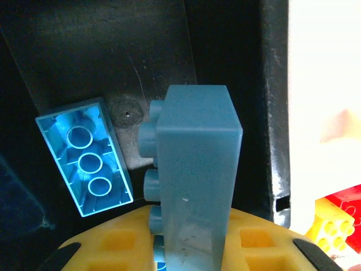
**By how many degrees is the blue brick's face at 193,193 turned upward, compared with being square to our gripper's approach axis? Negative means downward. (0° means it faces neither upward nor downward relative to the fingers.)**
-3

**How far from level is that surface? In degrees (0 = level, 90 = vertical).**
19 degrees

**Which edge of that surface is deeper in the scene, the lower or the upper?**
Lower

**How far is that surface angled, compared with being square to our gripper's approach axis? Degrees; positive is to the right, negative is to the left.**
-3

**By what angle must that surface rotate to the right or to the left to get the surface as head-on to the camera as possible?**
Turn it right by 1 degree

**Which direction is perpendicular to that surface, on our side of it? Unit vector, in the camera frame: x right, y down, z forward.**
[-0.06, 0.48, -0.87]

